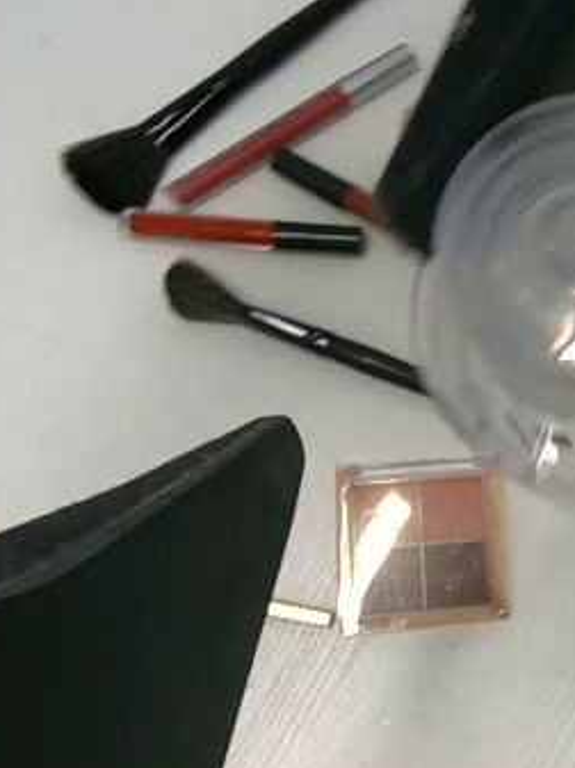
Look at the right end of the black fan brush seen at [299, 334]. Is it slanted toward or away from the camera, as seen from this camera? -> toward
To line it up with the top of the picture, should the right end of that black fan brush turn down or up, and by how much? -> turn it up by 20 deg
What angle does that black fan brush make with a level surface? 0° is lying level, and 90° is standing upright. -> 2 deg
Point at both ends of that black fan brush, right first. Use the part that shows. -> [426, 381] and [162, 284]
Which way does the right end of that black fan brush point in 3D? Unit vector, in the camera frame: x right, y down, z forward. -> [0.91, 0.35, -0.22]
